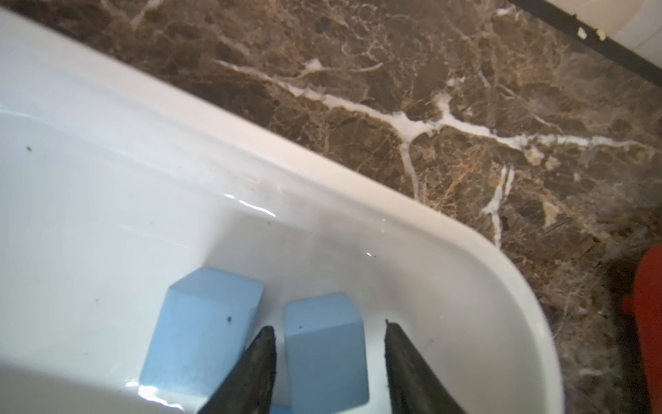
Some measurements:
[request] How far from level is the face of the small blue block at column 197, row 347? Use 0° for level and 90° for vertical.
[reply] 5 degrees
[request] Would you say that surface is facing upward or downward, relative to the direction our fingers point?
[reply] up
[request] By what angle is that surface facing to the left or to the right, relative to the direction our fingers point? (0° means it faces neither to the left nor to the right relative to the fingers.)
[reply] right by 11 degrees
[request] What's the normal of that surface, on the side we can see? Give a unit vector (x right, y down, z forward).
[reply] x=0.16, y=-0.12, z=-0.98
